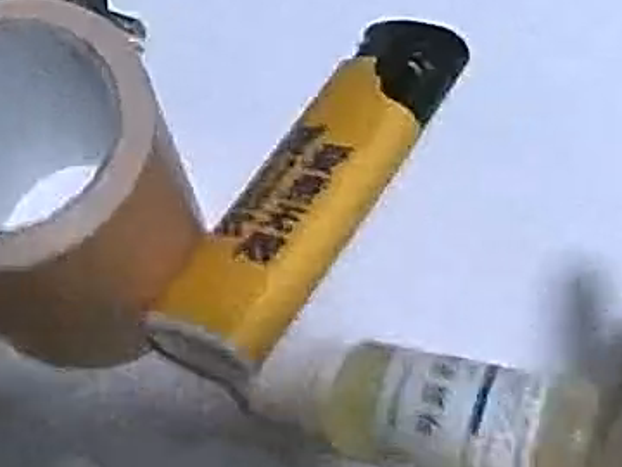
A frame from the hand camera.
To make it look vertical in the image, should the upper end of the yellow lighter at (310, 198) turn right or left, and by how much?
turn it 36° left

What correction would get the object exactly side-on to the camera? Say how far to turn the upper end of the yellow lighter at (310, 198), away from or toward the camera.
turn it 29° toward the camera

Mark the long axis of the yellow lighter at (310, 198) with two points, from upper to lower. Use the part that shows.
(436, 21) and (181, 371)

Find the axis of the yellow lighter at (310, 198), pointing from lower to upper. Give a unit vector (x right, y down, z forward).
x=0.51, y=-0.74, z=0.44

